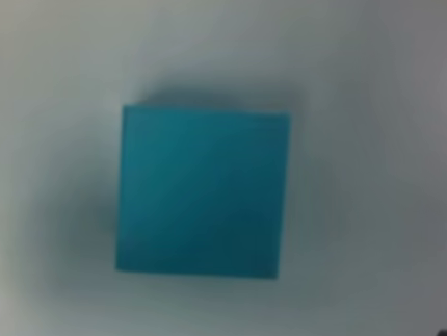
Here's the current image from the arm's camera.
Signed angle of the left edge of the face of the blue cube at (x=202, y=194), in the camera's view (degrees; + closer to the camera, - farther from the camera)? 6
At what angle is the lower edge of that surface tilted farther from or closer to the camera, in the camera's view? farther by 4°
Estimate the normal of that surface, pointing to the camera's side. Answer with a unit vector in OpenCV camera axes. (0.14, 0.03, -0.99)
